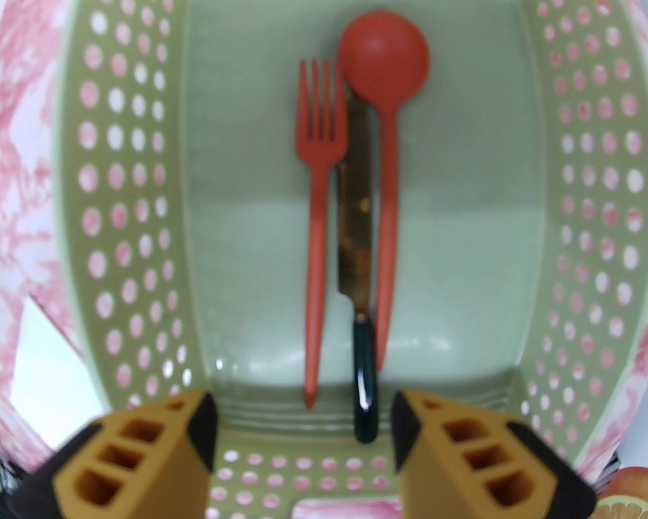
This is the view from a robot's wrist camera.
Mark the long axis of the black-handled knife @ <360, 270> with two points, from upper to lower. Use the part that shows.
<346, 95> and <364, 443>
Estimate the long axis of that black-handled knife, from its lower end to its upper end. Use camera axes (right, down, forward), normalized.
(-0.08, -0.98, -0.19)
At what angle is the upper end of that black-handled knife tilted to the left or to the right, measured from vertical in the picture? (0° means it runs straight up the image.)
3 degrees left
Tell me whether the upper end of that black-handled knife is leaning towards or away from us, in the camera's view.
Towards
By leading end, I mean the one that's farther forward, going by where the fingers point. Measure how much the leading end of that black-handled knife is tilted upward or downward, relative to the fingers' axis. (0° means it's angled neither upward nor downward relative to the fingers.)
71 degrees up
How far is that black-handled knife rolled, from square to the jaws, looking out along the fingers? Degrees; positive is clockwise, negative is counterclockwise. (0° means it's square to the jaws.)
-5
